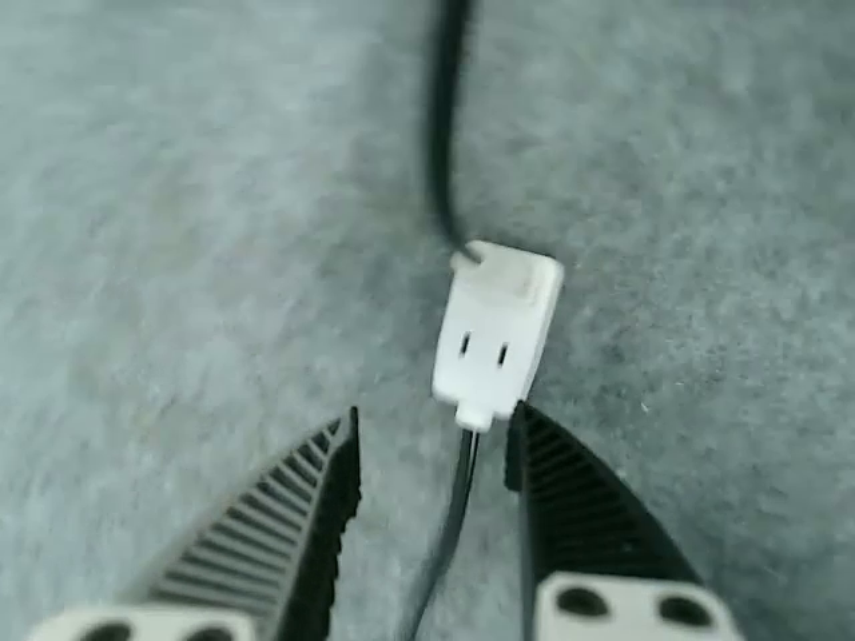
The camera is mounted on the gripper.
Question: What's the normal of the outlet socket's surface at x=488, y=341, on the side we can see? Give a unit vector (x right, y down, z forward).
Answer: [-0.37, -0.08, -0.93]

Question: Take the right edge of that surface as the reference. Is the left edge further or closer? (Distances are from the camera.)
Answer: Further.

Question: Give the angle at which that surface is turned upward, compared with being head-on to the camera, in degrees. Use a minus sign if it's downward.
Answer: 3

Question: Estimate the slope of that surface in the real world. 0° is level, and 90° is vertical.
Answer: 1°.

